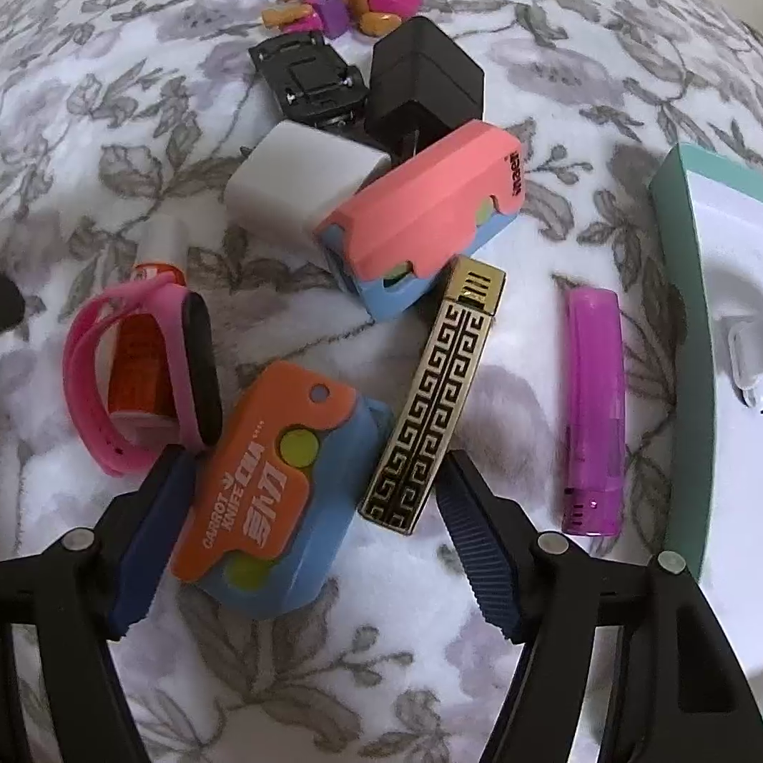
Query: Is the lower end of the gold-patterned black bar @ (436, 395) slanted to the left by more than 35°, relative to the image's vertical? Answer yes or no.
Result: no
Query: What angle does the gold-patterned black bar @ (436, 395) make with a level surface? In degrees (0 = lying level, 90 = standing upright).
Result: 2°
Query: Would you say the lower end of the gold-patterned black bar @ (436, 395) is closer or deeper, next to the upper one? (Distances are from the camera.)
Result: closer
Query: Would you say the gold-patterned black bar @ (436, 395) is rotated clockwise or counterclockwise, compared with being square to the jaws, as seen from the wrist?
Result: CW
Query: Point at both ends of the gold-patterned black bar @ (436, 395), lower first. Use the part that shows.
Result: (382, 526) and (481, 262)
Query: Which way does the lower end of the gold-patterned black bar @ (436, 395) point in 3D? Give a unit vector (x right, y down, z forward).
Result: x=-0.37, y=0.90, z=-0.24
